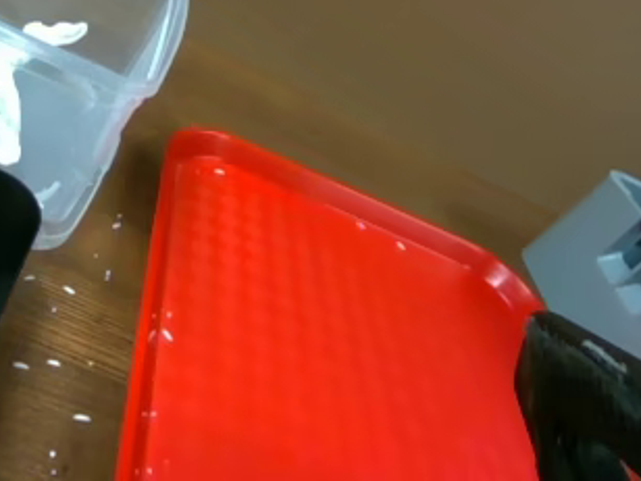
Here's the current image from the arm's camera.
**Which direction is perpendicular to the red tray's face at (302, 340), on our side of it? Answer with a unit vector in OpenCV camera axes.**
x=0.52, y=-0.68, z=-0.52

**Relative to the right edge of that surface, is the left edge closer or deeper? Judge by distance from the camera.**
Closer

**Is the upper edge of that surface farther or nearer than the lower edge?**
Farther

